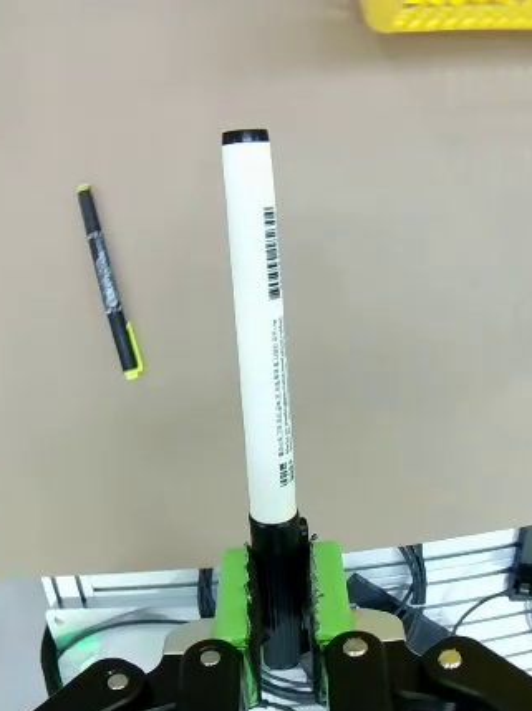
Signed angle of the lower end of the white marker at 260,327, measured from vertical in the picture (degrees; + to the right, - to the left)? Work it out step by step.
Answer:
Ends: lower 275,524; upper 244,130
Result: 4
